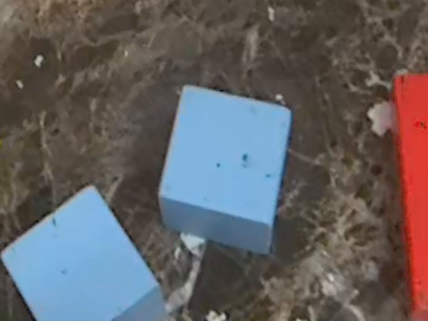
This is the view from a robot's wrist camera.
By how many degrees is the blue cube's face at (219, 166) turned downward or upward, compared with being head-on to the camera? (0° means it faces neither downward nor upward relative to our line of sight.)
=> 18° upward
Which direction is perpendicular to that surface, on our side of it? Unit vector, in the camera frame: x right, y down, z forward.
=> [0.01, -0.32, -0.95]
